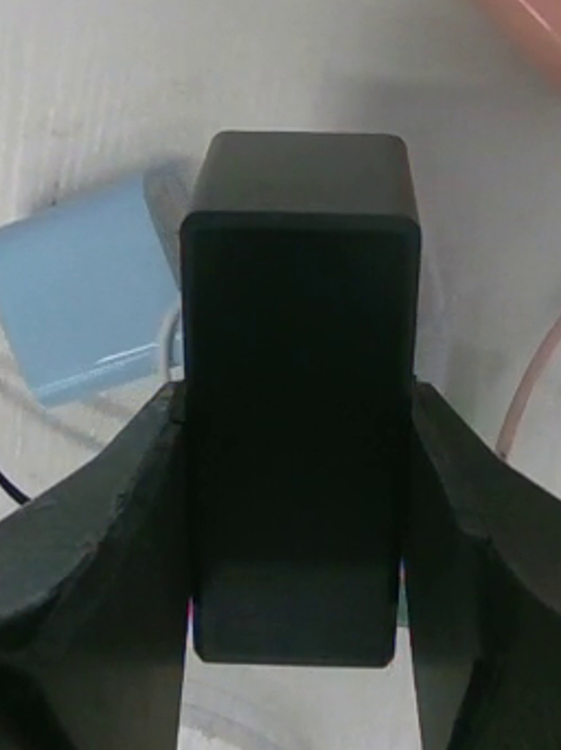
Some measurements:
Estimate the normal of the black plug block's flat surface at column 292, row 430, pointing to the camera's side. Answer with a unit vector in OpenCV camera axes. x=-0.06, y=0.42, z=-0.91
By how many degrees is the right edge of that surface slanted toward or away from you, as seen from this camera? toward me by 3 degrees
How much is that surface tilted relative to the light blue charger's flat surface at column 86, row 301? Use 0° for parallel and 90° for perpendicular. 11 degrees
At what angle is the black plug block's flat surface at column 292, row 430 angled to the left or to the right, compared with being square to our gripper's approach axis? to the left by 2 degrees
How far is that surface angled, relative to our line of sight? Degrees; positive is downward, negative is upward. 28
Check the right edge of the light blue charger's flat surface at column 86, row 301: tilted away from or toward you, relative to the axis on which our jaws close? toward me
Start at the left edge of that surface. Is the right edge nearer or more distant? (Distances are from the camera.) nearer
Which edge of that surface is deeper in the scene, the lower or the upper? the lower edge
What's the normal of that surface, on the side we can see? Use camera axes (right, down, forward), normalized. x=-0.19, y=0.28, z=-0.94
